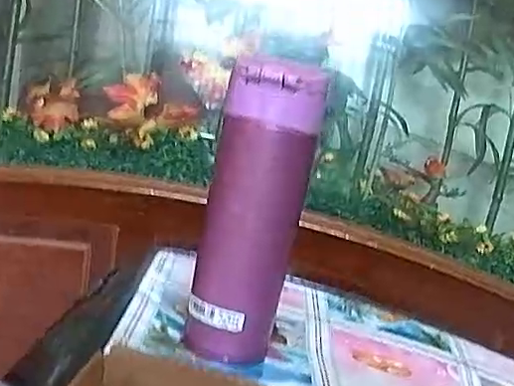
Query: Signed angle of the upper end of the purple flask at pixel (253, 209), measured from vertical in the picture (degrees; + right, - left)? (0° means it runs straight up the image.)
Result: 11
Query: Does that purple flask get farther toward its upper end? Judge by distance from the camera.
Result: No
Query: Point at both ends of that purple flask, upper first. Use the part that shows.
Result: (281, 59) and (221, 362)
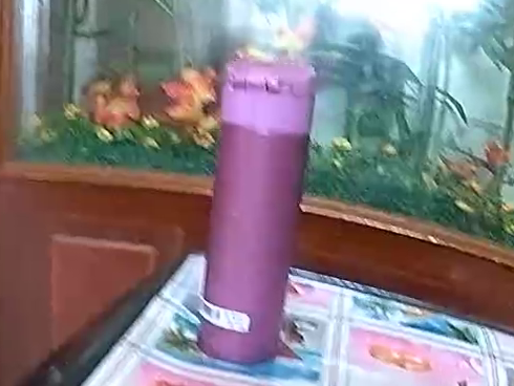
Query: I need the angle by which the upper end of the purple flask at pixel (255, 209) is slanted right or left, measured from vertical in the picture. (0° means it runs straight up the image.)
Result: 6° right
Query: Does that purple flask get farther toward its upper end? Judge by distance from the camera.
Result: No
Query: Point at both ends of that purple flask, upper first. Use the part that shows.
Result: (269, 56) and (236, 363)
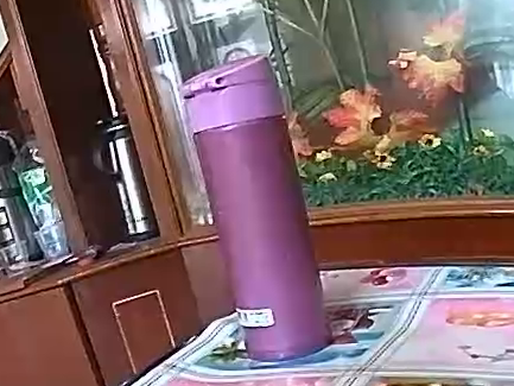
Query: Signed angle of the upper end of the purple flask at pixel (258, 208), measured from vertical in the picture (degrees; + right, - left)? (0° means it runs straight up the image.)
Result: -13
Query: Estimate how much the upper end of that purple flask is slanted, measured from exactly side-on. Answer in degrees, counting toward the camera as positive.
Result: 5
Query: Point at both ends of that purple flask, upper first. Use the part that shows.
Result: (223, 60) and (291, 360)
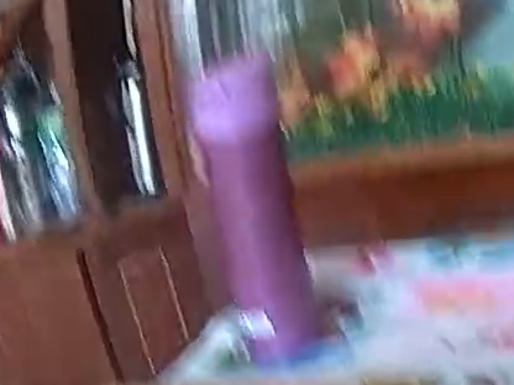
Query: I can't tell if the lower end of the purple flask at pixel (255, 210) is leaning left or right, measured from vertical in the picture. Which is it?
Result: Right
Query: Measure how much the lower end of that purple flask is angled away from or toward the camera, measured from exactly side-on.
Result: 11° away from the camera
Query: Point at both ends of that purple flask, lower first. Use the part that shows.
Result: (293, 357) and (226, 61)
